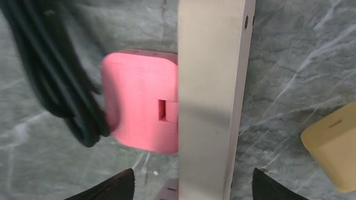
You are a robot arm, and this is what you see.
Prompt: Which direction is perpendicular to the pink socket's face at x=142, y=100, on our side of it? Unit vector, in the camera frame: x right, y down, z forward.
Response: [-0.31, 0.34, -0.89]

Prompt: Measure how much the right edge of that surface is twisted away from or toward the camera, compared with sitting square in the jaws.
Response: Toward the camera by 13°

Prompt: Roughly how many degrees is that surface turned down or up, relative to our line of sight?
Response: Down by 22°

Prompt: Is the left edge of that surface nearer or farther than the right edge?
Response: Farther

